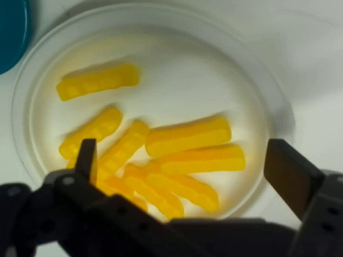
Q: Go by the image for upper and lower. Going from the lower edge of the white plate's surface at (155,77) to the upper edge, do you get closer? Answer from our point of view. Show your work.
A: Normal (right, down, forward): x=-0.06, y=0.51, z=-0.86
Result: yes
